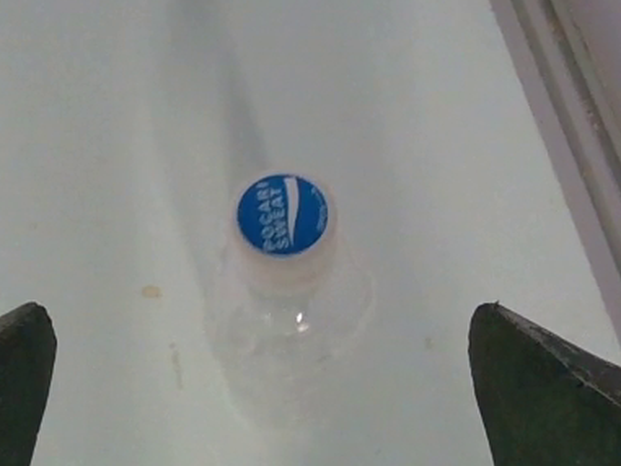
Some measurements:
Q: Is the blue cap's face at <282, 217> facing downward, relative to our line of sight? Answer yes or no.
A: no
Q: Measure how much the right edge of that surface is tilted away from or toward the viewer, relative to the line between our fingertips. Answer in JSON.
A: {"direction": "toward", "degrees": 2}
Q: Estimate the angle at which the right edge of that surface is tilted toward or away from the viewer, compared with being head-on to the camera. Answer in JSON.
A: {"direction": "toward", "degrees": 2}
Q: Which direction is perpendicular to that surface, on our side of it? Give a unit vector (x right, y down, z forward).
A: (0.01, -0.41, -0.91)
